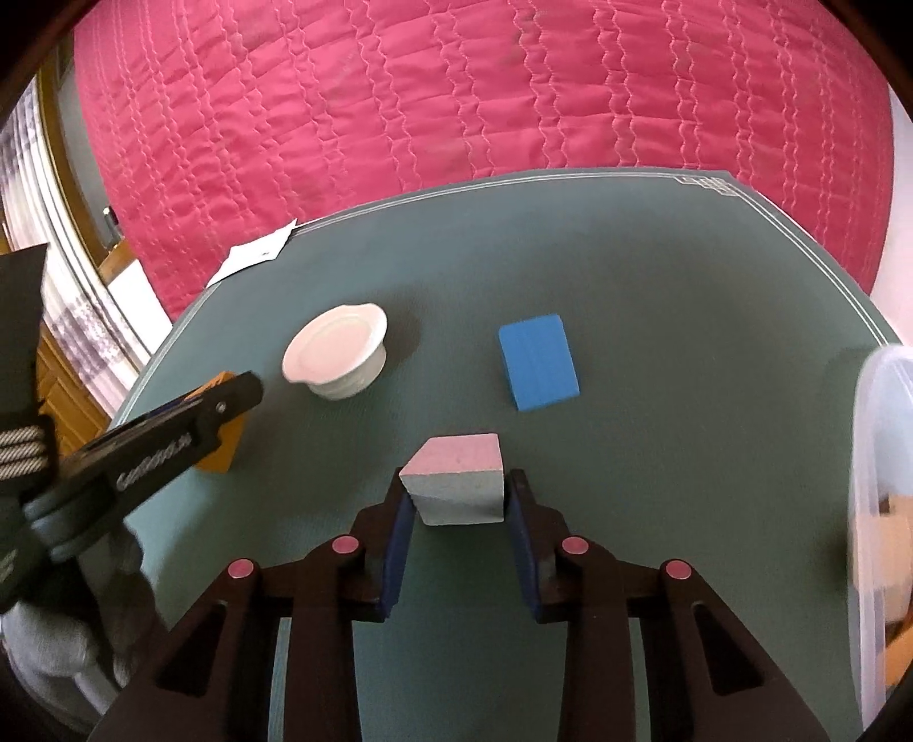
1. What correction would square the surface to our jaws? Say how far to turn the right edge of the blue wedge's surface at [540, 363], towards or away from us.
turn it towards us by 10°
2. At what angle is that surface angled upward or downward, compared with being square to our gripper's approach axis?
up by 14°
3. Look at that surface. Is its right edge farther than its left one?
yes
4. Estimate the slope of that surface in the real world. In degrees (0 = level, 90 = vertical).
47°
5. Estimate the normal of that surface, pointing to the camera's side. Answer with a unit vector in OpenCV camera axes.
(0.17, -0.04, -0.99)
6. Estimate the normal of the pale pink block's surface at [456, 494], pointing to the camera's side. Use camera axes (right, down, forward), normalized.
(-0.05, 0.43, -0.90)
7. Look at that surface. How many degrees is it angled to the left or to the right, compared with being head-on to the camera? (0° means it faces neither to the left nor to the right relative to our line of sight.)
left by 4°
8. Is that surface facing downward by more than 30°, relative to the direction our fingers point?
no
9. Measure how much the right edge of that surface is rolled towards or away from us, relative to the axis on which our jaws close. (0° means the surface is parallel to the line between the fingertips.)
towards by 3°
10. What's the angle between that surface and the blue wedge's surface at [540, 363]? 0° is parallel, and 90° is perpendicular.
30°
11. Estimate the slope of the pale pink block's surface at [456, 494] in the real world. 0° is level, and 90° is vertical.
69°
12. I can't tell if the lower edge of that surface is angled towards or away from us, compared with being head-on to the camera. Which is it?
away
